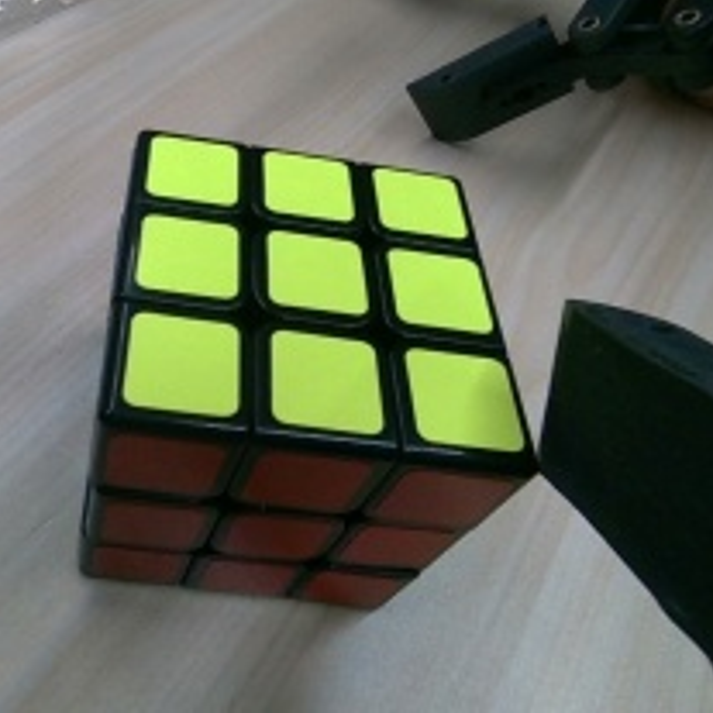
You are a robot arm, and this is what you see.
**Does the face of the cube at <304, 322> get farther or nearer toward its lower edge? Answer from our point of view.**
nearer

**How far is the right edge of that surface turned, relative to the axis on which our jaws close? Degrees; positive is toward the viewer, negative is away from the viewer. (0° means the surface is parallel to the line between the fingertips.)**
-9

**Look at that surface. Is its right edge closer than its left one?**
no

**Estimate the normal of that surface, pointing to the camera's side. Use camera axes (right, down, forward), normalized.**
(0.34, -0.53, -0.78)

